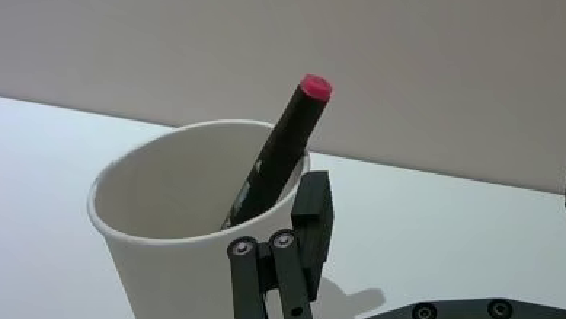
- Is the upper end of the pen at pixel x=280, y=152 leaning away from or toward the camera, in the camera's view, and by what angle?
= Toward the camera by 23 deg.
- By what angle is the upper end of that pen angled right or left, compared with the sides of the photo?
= Right by 29 deg.
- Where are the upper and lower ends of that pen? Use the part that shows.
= x=322, y=77 and x=235, y=234
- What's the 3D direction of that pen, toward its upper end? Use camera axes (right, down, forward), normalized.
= (0.43, -0.81, -0.39)
